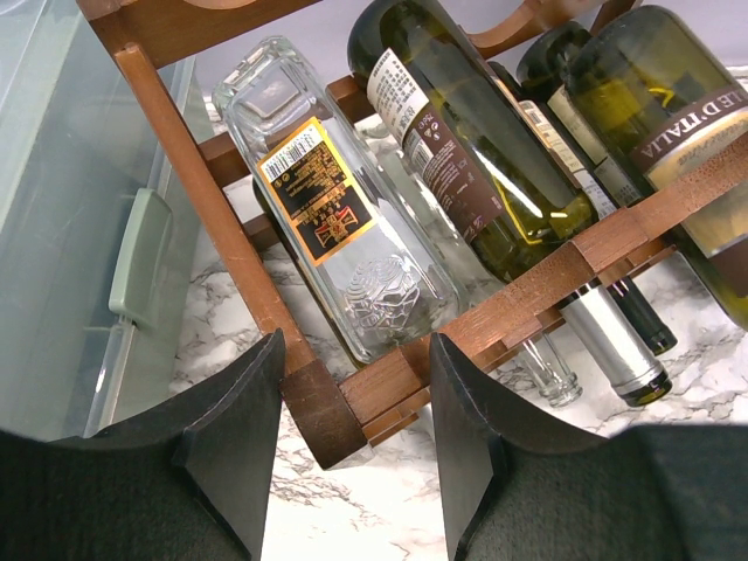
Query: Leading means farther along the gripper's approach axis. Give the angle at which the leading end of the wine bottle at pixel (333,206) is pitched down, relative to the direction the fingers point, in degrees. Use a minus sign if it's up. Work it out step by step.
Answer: Ends: upper (242,54); lower (414,341)
Axis, lower to upper (right, down, forward): [-0.50, -0.84, 0.24]
Fingers: [0.00, -0.76, 0.65]
Result: -25
